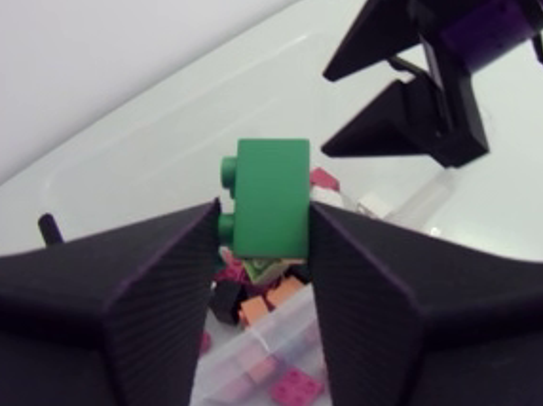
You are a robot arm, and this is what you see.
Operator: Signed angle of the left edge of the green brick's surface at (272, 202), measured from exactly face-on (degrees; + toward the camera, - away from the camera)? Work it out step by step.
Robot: Normal (right, down, forward): x=0.04, y=-0.07, z=-1.00
Result: 2
